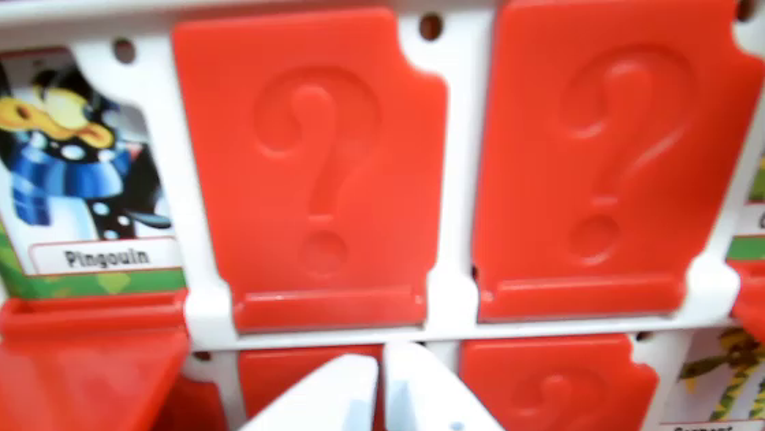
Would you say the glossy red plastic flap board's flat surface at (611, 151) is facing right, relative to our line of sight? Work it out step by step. Normal (right, down, forward): [0.07, 0.32, -0.94]
Result: Yes.
